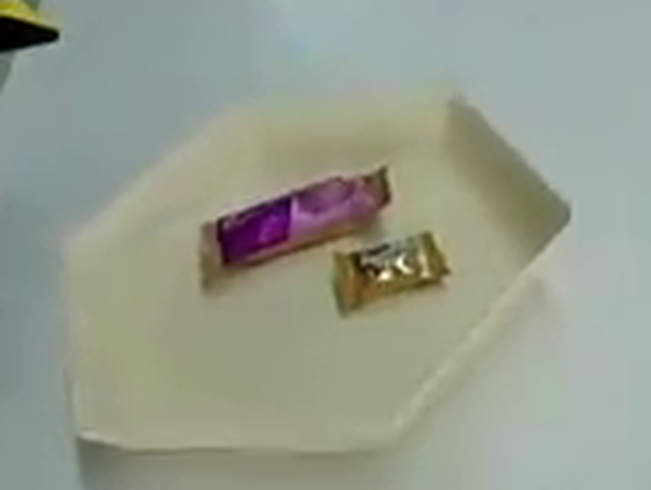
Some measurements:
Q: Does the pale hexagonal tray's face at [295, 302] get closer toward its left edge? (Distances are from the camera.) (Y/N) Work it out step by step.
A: Normal (right, down, forward): (-0.24, -0.73, -0.64)
Result: N
